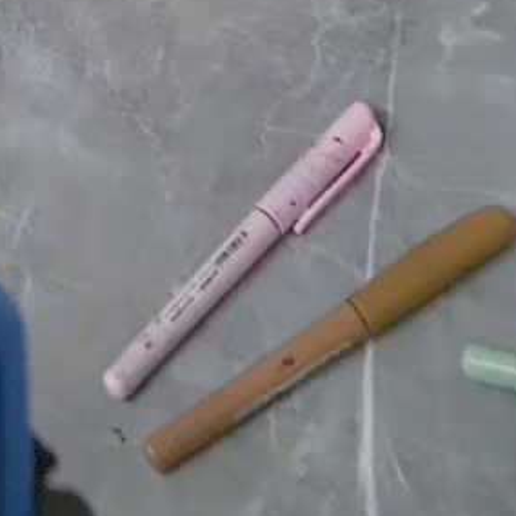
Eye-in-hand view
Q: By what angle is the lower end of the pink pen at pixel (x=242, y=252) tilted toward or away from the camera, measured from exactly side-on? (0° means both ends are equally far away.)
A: Toward by 18°
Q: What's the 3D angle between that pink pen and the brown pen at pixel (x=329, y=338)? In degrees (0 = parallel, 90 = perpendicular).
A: 14°
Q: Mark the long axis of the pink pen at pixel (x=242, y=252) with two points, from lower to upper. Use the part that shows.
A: (x=106, y=389) and (x=378, y=116)
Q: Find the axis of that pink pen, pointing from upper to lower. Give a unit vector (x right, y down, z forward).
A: x=-0.69, y=0.65, z=-0.32
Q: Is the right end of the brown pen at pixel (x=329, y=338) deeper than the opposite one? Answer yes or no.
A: Yes
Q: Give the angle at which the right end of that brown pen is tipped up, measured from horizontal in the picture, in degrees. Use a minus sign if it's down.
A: 35
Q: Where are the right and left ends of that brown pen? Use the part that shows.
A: (x=513, y=211) and (x=149, y=462)
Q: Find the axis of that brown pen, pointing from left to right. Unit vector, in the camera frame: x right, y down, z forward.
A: x=0.83, y=-0.54, z=0.16
